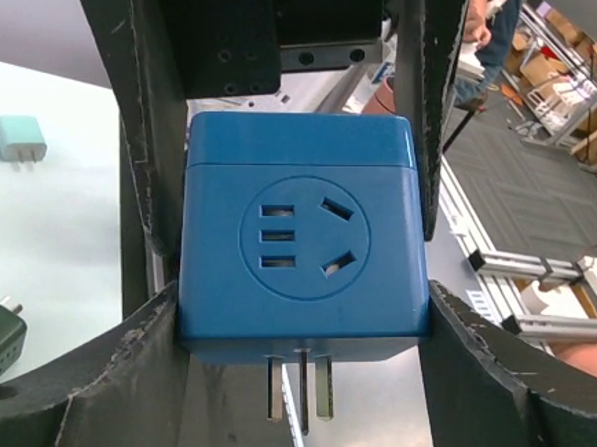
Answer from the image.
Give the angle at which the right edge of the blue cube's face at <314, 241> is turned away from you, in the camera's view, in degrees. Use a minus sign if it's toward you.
2
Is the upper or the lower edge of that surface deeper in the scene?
upper
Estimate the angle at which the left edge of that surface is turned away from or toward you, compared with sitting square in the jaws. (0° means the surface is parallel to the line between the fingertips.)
2° toward
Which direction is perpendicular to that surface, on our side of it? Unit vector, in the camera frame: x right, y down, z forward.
x=0.01, y=-0.39, z=-0.92
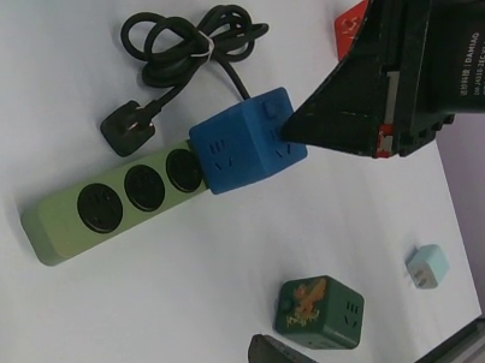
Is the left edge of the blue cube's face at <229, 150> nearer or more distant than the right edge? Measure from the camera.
more distant
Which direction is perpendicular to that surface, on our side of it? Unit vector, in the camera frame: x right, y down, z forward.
x=-0.57, y=0.28, z=-0.77
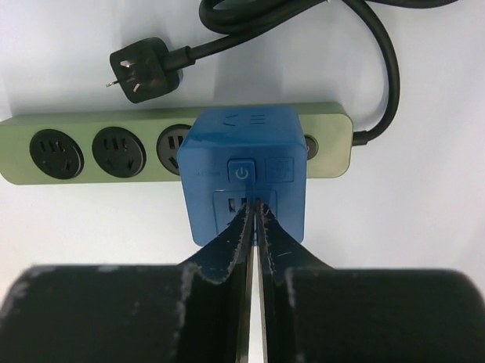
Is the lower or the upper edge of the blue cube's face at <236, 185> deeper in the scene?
lower
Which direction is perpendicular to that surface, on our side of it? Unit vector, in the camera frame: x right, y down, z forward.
x=-0.07, y=0.41, z=-0.91
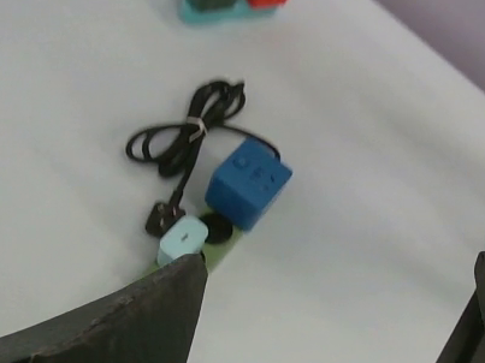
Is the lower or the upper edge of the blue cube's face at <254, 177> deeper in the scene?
upper
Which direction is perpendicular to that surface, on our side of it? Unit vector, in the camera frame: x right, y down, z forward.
x=0.19, y=-0.45, z=-0.87
